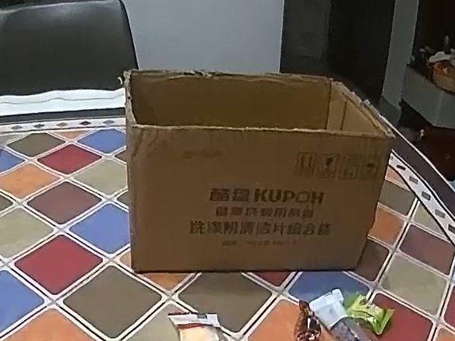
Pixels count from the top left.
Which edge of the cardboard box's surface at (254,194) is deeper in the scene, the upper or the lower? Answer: lower
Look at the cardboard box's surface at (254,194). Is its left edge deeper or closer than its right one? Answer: closer
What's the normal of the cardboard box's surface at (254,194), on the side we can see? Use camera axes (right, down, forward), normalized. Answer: [0.16, 0.51, -0.85]
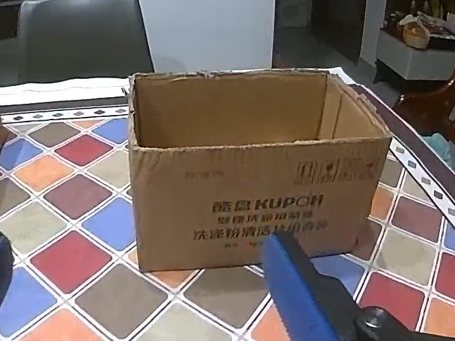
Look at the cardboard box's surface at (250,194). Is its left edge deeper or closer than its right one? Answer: closer
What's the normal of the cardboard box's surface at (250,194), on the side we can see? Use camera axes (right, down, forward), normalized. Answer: [0.17, 0.61, -0.78]
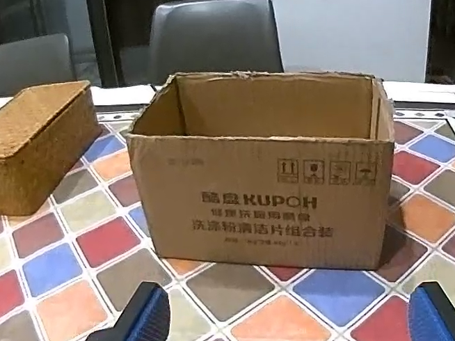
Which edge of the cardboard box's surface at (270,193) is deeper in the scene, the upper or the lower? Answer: lower
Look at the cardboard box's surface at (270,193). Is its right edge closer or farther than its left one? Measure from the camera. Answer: closer
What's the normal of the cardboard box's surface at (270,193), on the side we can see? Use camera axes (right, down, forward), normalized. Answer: [-0.22, 0.56, -0.80]
